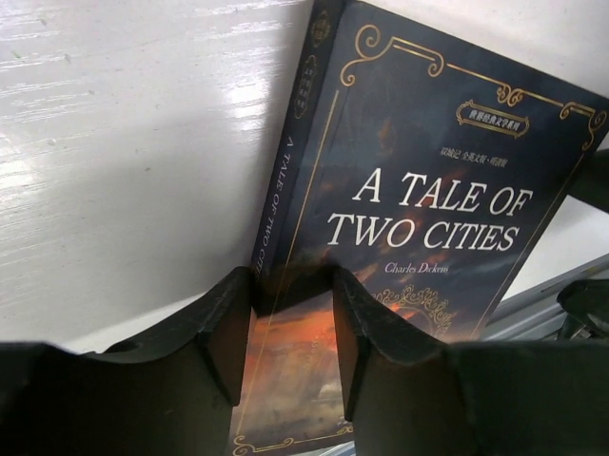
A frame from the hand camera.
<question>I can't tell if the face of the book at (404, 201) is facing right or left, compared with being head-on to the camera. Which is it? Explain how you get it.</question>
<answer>Normal (right, down, forward): x=0.38, y=0.49, z=-0.78
Result: right</answer>
